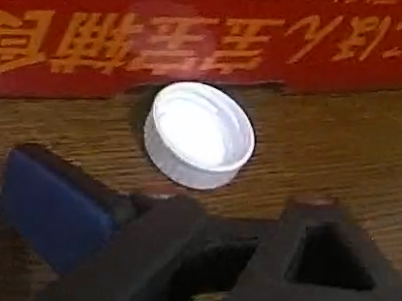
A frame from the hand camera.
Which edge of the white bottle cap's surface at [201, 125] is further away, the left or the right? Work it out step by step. Normal (right, down, forward): (0.43, -0.50, -0.76)
Result: right
